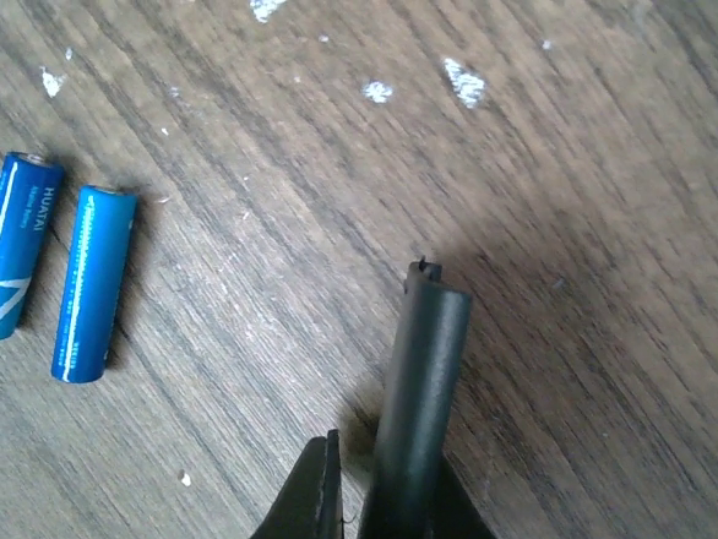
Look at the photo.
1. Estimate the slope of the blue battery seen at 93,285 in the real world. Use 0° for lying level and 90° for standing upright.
1°
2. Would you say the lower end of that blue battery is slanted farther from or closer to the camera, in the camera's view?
Farther from the camera
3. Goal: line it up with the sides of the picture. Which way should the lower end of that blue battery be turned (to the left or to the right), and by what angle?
Turn it to the right by 10°
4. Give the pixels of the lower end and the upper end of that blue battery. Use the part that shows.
75,383 and 110,189
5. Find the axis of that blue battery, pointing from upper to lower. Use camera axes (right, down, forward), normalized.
(-0.27, 0.95, 0.15)
